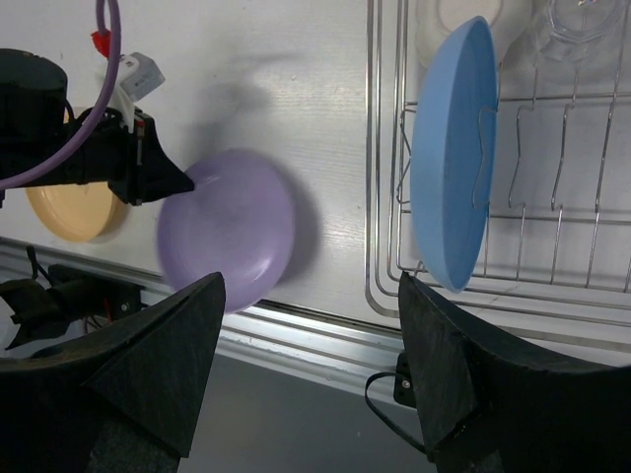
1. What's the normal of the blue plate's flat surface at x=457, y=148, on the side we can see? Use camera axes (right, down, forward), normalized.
[0.84, 0.10, -0.54]
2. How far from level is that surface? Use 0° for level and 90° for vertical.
79 degrees
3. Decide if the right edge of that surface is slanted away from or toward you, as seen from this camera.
away
